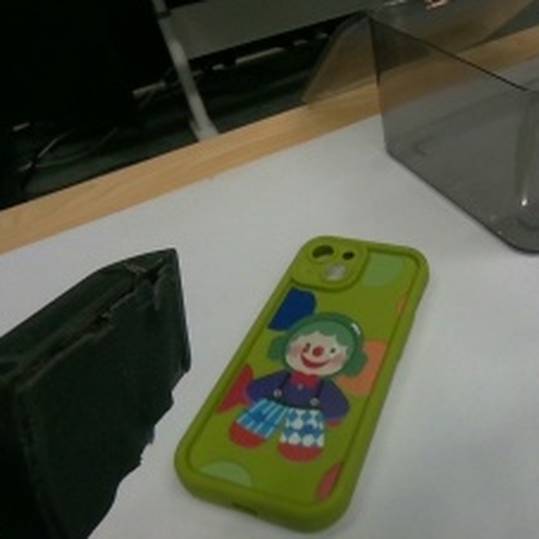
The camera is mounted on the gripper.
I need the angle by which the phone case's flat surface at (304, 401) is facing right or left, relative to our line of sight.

Left by 13°

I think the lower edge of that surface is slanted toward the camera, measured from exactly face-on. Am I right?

Yes

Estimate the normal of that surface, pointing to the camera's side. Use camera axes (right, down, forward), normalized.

(-0.23, -0.71, -0.67)

